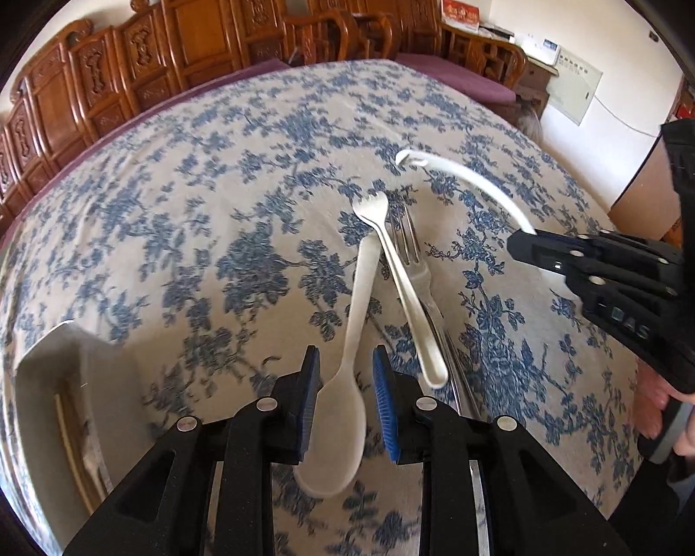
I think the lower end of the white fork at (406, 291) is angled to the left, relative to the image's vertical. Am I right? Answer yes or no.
no
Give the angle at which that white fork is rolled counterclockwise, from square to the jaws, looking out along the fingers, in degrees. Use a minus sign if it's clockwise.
21
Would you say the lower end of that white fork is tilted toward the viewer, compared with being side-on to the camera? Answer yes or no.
yes
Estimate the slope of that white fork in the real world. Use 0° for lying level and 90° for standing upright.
10°
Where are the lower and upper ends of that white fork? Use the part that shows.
(441, 388) and (366, 196)
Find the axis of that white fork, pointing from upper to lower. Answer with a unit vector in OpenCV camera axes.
[0.31, 0.90, -0.32]
